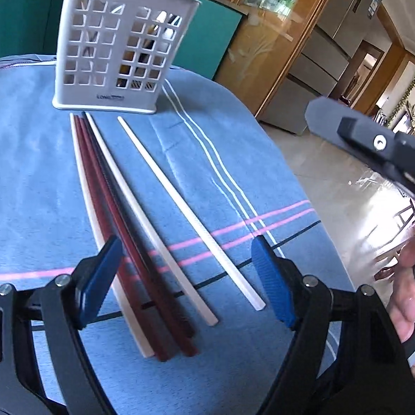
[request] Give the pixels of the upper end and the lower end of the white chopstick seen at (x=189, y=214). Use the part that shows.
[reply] (x=118, y=116) and (x=262, y=308)
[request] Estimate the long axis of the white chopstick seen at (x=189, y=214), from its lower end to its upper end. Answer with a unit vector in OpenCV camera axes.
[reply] (-0.60, -0.76, 0.24)
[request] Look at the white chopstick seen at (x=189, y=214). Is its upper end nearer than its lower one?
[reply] nope
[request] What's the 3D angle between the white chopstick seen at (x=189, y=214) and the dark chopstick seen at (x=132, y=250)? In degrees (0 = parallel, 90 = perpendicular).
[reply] 5 deg
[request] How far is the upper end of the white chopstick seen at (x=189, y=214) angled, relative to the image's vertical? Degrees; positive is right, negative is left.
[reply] -37
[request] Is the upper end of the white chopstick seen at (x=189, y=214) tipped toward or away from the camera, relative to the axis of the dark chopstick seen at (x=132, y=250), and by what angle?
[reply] toward the camera by 2 deg
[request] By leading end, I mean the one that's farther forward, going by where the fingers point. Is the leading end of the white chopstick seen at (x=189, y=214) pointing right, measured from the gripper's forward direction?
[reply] nope
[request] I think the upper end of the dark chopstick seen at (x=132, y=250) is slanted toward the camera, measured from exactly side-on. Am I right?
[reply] nope
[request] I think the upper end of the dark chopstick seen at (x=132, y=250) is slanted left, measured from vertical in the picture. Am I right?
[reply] yep
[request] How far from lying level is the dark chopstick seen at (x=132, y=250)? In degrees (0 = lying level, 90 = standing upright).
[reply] 0 deg
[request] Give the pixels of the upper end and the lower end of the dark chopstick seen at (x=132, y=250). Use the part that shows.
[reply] (x=87, y=136) and (x=193, y=355)
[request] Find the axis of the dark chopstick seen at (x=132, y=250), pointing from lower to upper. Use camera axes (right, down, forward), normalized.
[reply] (-0.53, -0.80, 0.29)
